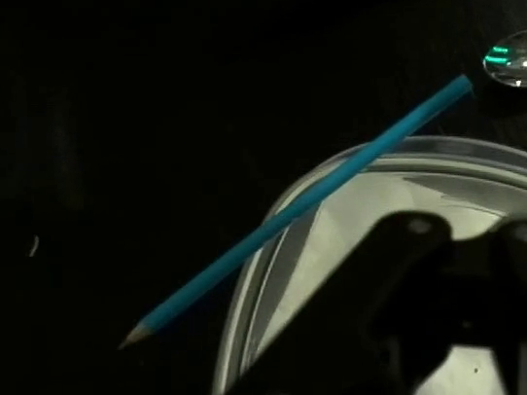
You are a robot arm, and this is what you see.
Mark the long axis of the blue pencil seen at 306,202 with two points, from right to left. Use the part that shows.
467,78 and 119,346

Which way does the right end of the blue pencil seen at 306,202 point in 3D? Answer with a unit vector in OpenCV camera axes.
[0.76, -0.60, -0.23]

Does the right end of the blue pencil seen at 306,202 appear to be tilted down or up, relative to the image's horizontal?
Up

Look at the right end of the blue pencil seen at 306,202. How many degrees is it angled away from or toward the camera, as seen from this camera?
Toward by 12 degrees

